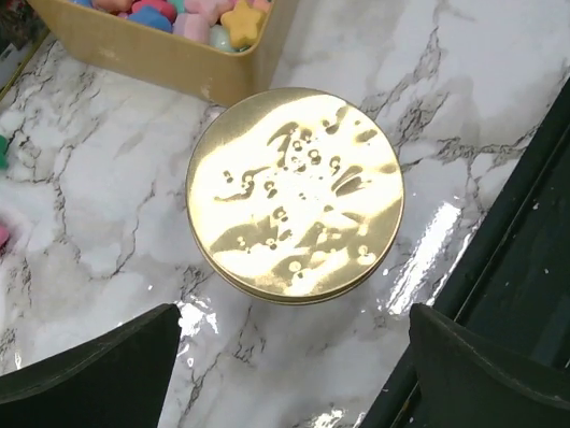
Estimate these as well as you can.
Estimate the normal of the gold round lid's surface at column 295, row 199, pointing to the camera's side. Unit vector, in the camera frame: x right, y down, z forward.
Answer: x=-0.03, y=-0.28, z=-0.96
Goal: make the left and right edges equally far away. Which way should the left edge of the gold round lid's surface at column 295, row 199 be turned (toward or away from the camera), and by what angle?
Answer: 0 deg
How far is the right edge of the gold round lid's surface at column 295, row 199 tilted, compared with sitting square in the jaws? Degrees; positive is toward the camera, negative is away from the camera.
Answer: -2
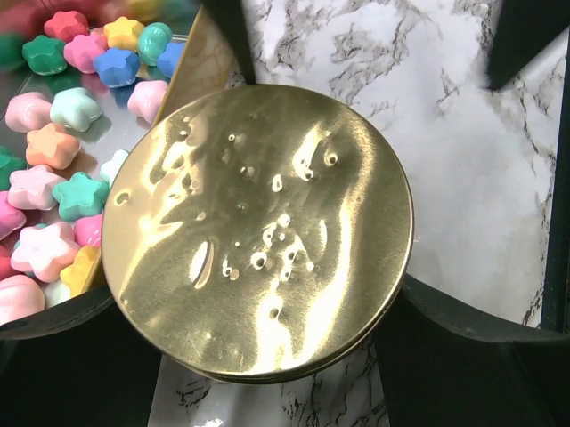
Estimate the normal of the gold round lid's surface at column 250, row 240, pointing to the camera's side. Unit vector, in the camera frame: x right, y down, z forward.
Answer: x=-0.03, y=-0.39, z=-0.92
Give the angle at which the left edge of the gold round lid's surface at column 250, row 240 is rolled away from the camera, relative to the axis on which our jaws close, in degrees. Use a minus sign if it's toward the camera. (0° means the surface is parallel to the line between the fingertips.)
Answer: 1
